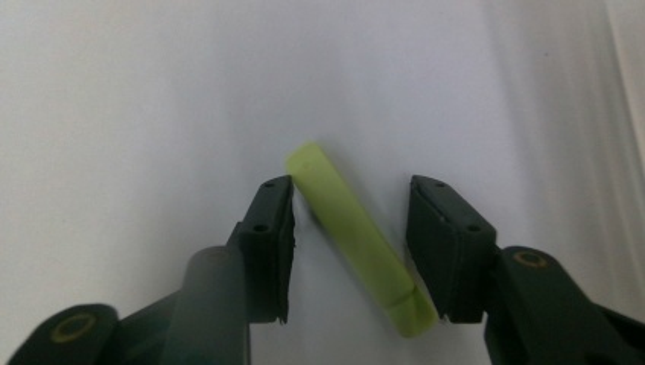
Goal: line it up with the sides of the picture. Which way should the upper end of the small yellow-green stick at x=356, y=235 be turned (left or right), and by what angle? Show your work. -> Ends: upper x=297, y=150; lower x=422, y=331
Result: Turn it right by 35 deg.
